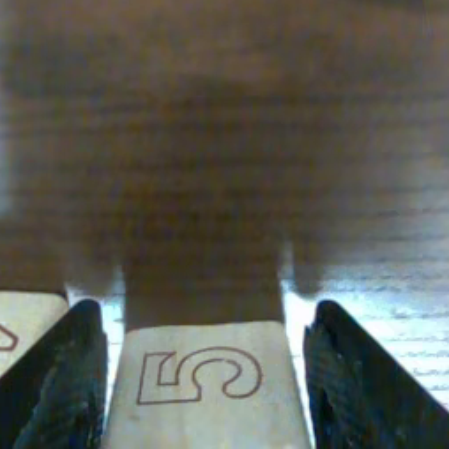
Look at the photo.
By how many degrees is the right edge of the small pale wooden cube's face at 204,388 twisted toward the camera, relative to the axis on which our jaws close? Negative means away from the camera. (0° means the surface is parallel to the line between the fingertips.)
3

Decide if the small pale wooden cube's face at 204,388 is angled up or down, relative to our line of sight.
Up

